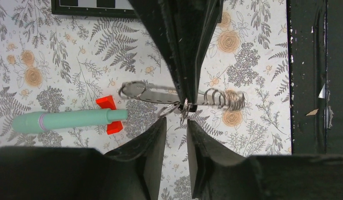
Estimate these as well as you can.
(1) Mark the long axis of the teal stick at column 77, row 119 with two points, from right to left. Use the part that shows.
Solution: column 127, row 114 and column 11, row 125
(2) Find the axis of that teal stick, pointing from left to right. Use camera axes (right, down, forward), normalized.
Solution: x=0.99, y=-0.09, z=-0.09
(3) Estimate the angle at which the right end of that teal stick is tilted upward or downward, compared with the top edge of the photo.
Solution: 5° upward
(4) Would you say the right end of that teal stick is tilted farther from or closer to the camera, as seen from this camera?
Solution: closer to the camera
